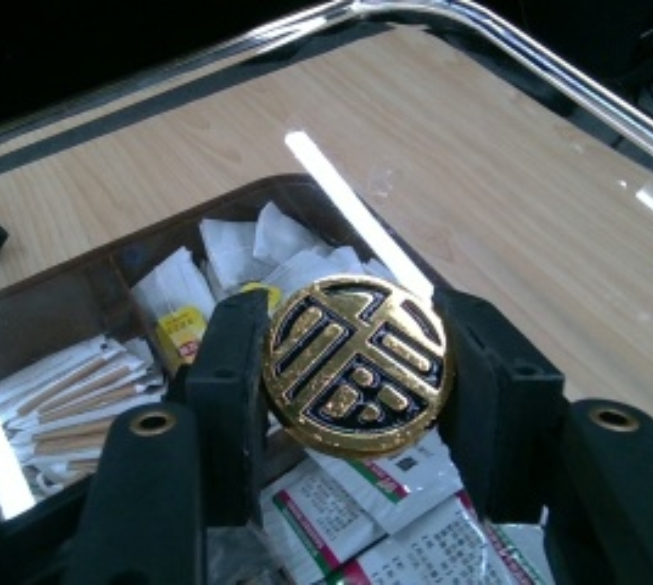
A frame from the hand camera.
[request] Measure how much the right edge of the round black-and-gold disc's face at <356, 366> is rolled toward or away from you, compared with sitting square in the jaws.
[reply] 5° toward me
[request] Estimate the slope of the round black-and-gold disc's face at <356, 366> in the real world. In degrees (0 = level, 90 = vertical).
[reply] 5°
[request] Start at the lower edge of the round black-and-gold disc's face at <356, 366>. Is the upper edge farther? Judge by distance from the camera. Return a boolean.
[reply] true
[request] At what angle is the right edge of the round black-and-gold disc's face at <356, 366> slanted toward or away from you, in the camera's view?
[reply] 0°
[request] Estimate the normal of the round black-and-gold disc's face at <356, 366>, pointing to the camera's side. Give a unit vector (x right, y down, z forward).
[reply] (-0.05, -0.55, -0.83)
